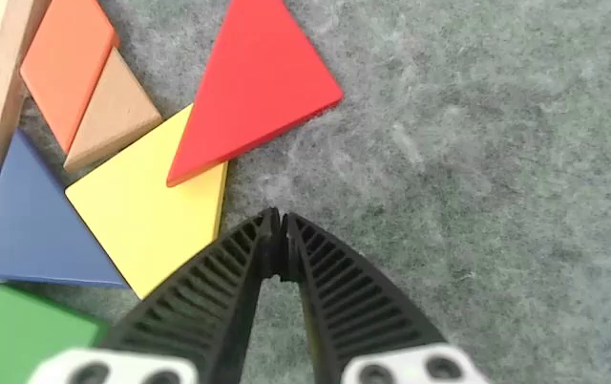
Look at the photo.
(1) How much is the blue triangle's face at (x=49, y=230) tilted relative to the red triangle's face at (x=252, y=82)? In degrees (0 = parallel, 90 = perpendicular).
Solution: 5 degrees
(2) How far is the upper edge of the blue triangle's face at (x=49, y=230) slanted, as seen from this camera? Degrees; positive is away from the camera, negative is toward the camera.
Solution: 11
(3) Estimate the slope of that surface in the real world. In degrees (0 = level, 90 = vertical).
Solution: 2 degrees
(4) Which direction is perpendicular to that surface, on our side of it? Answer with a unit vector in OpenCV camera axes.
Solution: (0.05, -0.23, -0.97)
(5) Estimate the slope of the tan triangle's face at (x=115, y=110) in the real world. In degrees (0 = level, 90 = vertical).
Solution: 1 degree
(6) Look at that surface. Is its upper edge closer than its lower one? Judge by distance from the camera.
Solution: no
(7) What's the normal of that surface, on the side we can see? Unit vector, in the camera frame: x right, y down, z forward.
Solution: (0.05, -0.22, -0.97)
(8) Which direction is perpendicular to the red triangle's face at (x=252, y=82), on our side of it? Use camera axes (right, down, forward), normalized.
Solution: (0.13, -0.24, -0.96)
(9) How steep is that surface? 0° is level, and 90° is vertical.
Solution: 6 degrees
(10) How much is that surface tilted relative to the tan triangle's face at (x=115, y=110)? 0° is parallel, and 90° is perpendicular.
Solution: 5 degrees
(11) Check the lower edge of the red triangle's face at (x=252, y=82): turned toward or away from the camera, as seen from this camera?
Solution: toward
